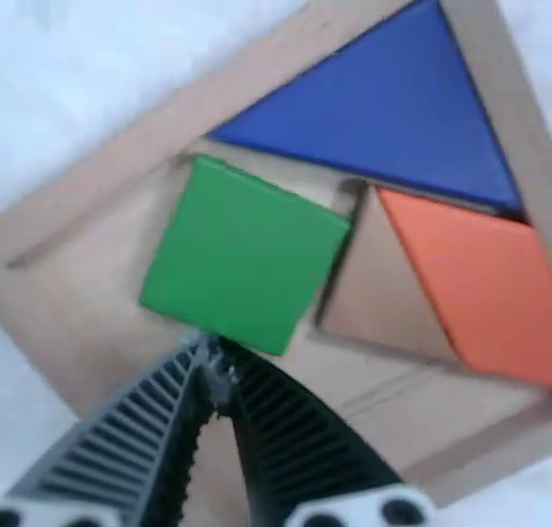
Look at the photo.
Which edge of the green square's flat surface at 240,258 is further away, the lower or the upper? lower
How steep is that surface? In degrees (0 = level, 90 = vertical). 3°
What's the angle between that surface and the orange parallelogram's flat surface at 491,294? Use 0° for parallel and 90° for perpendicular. 3°
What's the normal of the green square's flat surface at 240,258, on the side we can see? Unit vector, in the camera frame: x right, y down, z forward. [0.03, 0.33, -0.94]
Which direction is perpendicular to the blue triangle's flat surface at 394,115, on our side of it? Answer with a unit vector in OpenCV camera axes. [0.04, 0.29, -0.96]
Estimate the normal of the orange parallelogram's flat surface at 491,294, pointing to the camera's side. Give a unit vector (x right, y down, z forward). [0.08, 0.29, -0.95]
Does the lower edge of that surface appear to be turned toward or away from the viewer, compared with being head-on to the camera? away
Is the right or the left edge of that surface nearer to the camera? left
